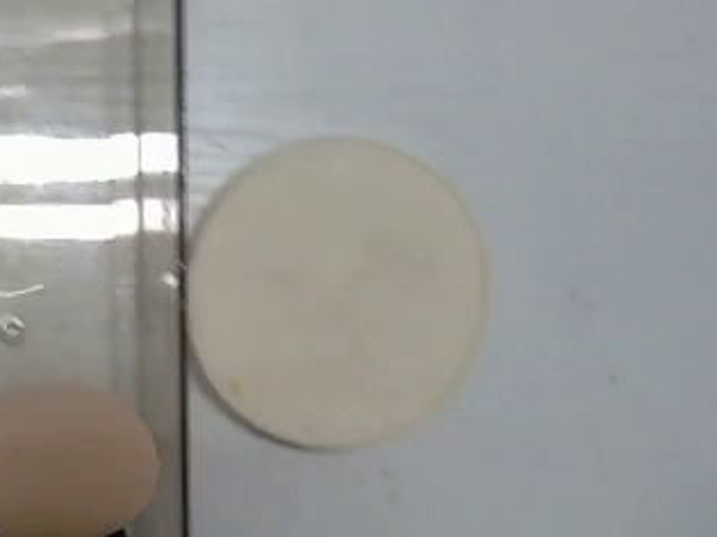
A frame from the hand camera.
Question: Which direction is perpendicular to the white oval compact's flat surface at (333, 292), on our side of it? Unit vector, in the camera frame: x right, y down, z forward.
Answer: (0.37, -0.03, -0.93)

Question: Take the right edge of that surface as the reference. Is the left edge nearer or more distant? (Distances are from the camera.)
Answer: Nearer.

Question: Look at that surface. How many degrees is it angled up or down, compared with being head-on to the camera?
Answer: 0 degrees.

